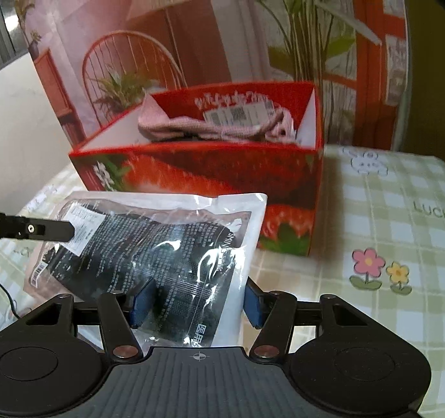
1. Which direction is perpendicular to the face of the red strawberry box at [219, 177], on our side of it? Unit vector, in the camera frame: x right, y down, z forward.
x=-0.34, y=0.67, z=-0.66
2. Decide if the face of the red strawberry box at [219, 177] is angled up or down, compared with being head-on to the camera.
Down
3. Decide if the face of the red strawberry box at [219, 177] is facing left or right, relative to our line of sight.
Left
